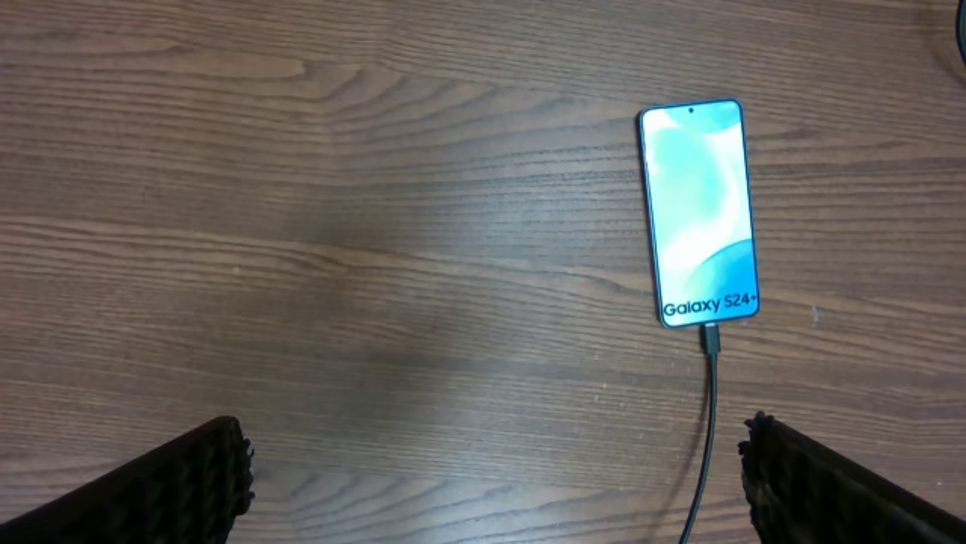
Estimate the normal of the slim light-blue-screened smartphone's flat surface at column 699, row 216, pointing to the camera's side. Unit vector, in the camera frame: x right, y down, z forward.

[0.06, 0.07, -1.00]

